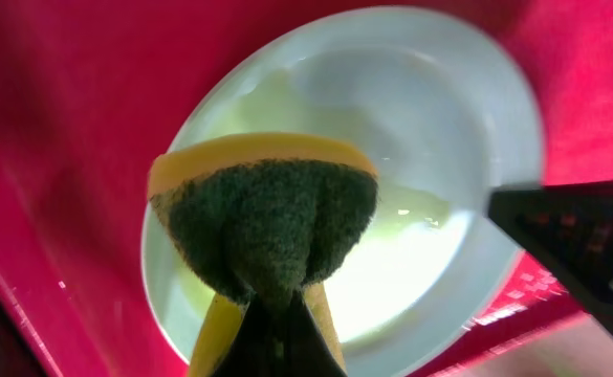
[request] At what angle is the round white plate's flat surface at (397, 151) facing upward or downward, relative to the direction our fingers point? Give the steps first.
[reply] Normal (right, down, forward): (0.31, 0.36, -0.88)
Fingers: (-0.06, -0.44, 0.90)
Result: Up by 4 degrees
